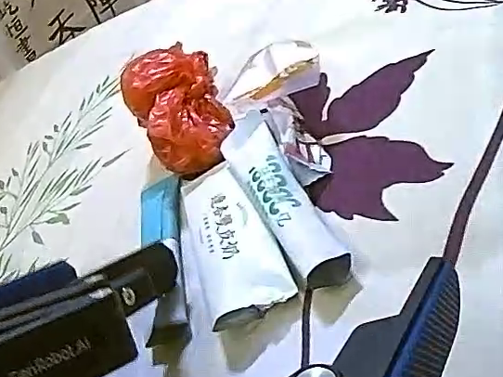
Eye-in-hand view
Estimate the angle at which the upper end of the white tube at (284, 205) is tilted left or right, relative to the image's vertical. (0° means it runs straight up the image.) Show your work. Ends: upper (236, 120); lower (337, 287)
Result: 31° left
